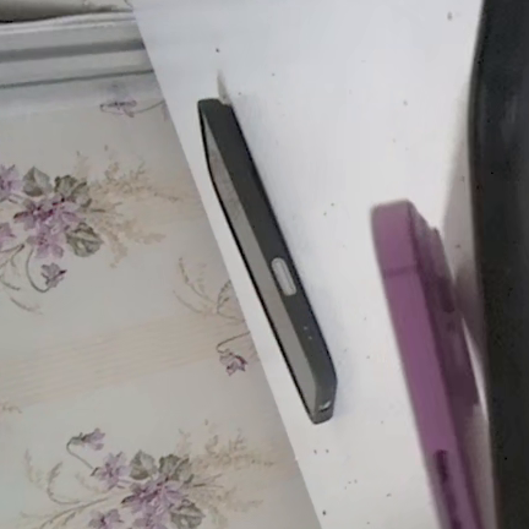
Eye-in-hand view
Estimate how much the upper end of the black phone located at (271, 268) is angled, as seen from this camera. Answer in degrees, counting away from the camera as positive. 20
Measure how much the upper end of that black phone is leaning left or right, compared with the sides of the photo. 21° left
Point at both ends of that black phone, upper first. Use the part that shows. (205, 98) and (330, 418)
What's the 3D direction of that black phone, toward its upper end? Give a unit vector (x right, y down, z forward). (-0.31, -0.89, 0.33)
